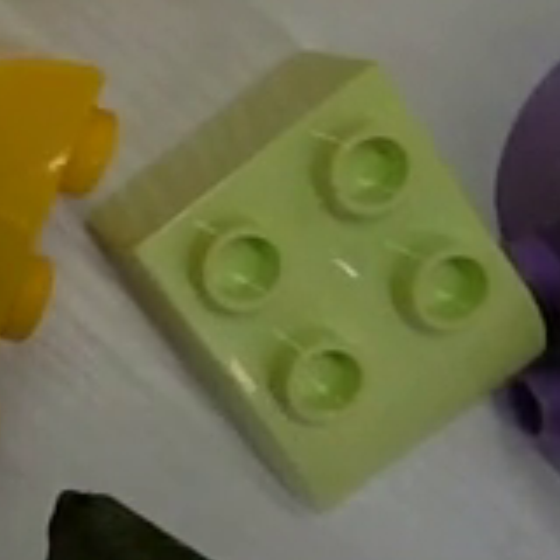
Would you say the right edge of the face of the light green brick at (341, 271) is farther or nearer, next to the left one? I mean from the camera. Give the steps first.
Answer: Normal (right, down, forward): x=0.38, y=0.22, z=-0.90
Result: Farther.
